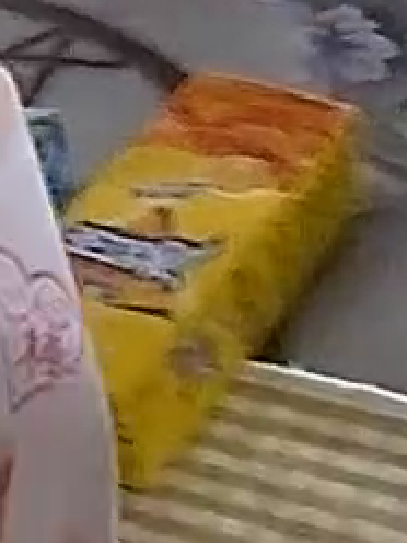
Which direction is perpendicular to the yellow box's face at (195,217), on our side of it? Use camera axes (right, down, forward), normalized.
(-0.07, -0.76, -0.65)
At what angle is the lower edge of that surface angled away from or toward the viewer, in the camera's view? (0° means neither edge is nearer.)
51° toward
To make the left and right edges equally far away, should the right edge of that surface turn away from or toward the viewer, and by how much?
Turn it 8° away from the viewer
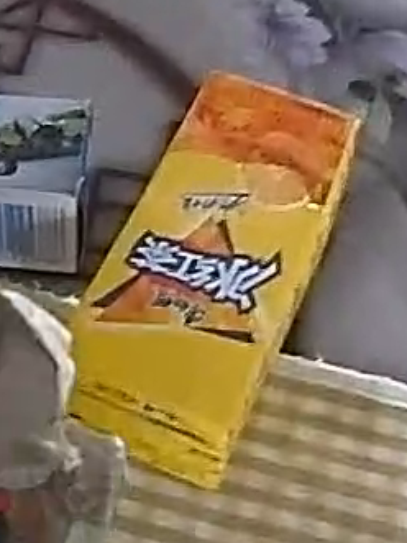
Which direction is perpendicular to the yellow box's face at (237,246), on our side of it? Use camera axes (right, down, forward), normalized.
(0.11, -0.64, -0.76)
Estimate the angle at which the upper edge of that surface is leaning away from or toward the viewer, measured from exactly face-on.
41° away
